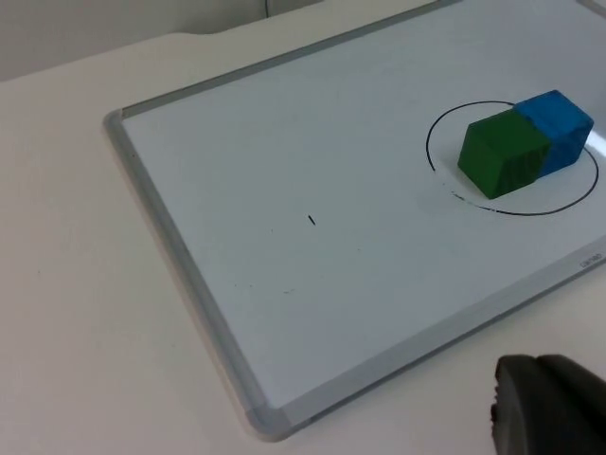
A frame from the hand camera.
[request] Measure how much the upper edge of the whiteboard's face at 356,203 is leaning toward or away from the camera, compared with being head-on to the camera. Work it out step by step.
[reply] Normal (right, down, forward): (-0.05, -0.66, -0.75)
Result: away by 44 degrees
